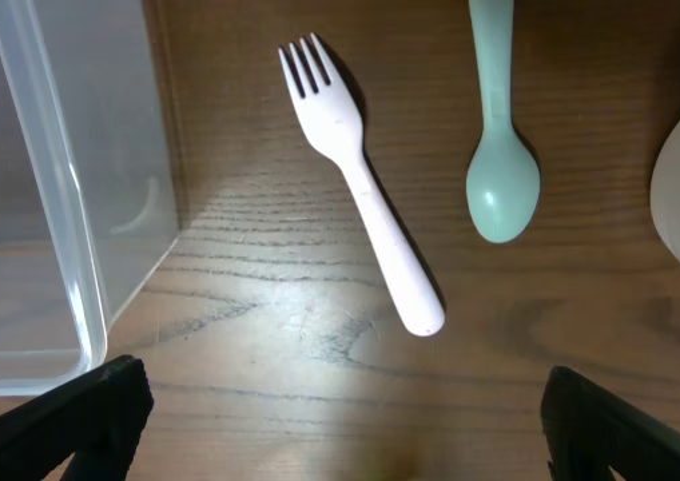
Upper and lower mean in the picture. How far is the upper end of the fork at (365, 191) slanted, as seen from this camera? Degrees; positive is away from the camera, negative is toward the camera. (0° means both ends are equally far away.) -19
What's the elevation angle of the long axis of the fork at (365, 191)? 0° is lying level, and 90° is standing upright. 2°
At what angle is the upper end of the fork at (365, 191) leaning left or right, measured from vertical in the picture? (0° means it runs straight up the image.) 24° left
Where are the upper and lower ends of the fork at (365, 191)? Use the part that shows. (296, 40) and (430, 335)
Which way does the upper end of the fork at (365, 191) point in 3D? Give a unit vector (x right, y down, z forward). x=-0.42, y=-0.83, z=-0.36
